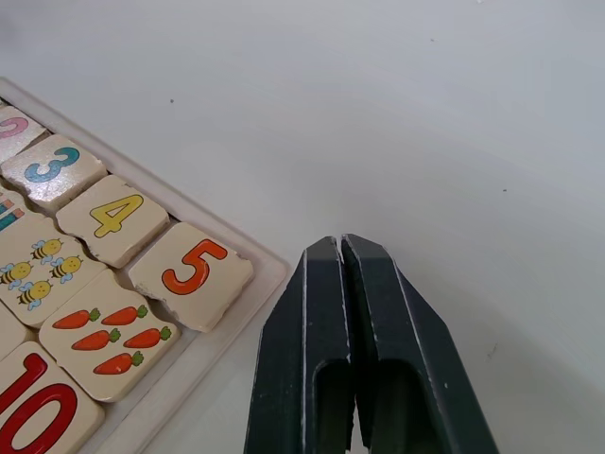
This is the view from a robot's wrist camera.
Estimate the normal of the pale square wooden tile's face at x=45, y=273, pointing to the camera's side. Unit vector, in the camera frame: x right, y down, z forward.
(0.02, -0.58, -0.81)
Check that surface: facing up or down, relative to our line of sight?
Up
